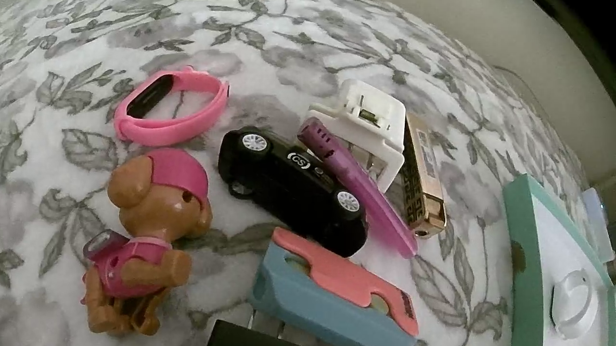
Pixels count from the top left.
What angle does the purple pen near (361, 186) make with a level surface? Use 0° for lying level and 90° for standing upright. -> 27°.
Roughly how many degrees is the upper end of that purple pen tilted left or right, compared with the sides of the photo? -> Left by 38°.
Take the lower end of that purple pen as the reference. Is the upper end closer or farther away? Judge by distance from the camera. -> Closer.
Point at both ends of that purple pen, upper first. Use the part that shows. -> (304, 121) and (409, 258)
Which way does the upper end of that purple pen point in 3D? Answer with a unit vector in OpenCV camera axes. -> x=-0.64, y=-0.71, z=-0.30
